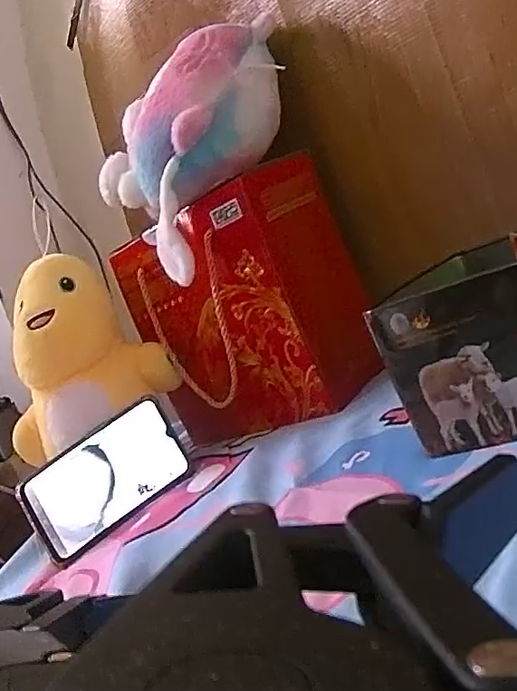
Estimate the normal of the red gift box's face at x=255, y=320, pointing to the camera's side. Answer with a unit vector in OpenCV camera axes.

[-0.57, 0.40, -0.72]

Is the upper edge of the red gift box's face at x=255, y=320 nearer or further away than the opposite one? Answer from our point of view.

nearer

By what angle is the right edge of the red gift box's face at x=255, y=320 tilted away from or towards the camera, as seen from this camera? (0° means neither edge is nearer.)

38° towards

